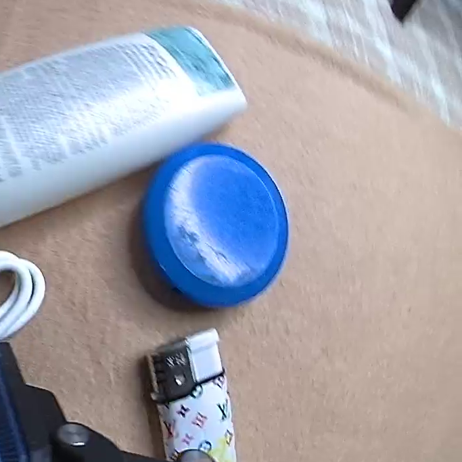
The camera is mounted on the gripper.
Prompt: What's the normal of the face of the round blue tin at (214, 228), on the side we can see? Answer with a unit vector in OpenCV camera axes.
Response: x=0.37, y=-0.22, z=-0.90

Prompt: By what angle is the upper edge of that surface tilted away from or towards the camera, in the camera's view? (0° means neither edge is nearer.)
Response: 14 degrees away

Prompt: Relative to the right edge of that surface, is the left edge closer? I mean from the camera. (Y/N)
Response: Y

